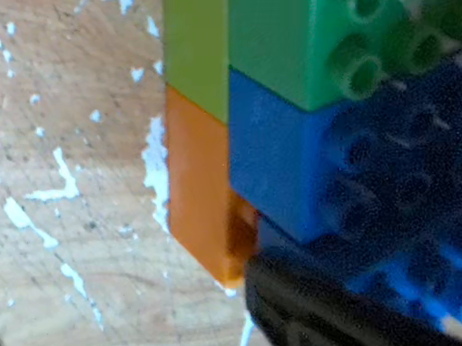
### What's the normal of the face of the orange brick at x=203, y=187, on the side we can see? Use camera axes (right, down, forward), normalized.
[-0.68, 0.42, -0.61]

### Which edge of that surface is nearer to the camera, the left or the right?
Right

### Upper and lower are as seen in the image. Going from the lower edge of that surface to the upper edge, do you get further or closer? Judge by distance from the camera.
Closer

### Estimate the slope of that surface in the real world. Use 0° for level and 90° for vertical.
86 deg

